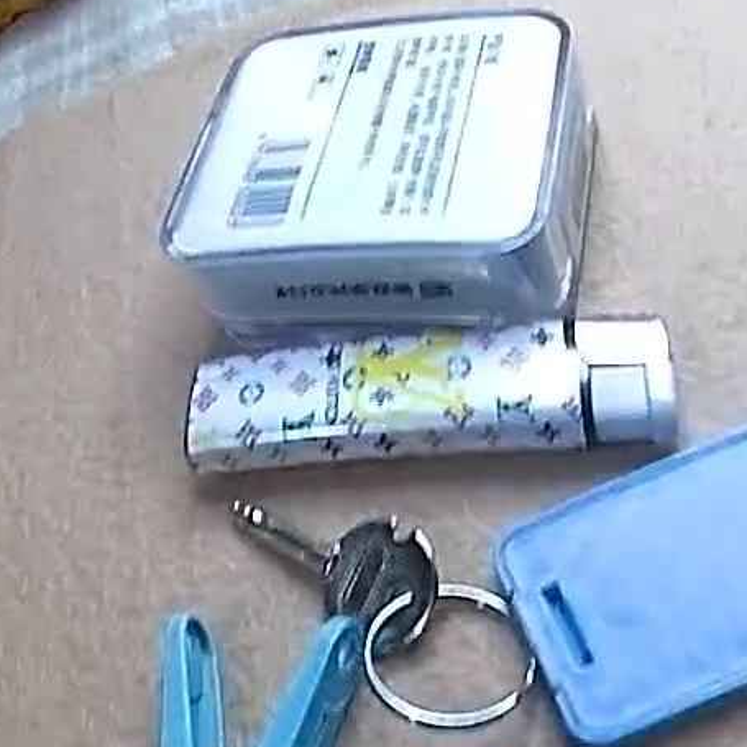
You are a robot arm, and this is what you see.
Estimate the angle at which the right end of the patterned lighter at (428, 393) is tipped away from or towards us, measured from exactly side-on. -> 14° towards us
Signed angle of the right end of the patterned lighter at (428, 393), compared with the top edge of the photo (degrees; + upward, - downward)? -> 4
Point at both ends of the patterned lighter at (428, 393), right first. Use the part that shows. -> (674, 384) and (182, 422)
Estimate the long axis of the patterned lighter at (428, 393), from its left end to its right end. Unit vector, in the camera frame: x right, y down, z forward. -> [0.95, -0.12, -0.28]
